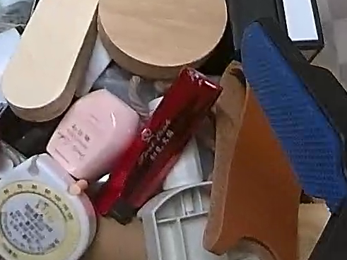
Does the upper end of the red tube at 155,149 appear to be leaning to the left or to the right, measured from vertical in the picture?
right
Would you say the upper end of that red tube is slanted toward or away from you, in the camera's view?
toward
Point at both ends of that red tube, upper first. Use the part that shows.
203,75 and 103,220
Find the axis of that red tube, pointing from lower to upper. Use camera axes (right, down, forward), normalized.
(0.51, -0.83, -0.22)
